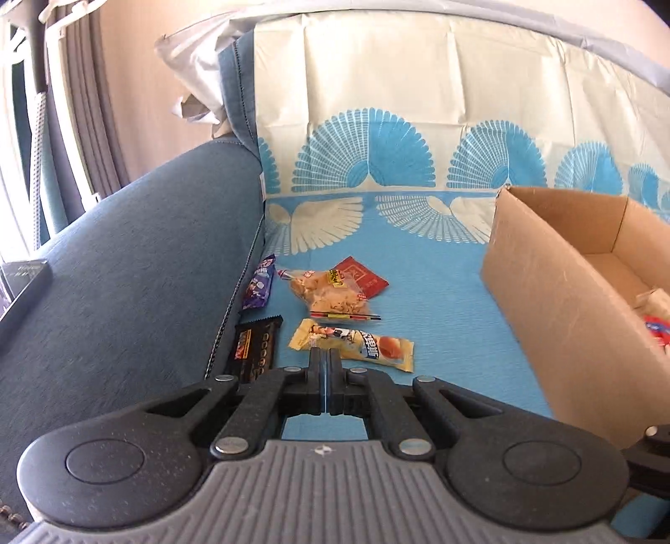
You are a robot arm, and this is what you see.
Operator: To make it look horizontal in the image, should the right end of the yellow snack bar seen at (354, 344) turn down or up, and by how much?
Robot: turn it 13° up
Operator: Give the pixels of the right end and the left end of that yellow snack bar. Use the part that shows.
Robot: (416, 357) and (292, 330)
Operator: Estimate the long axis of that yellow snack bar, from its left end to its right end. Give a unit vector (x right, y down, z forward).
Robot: (0.97, 0.23, -0.03)
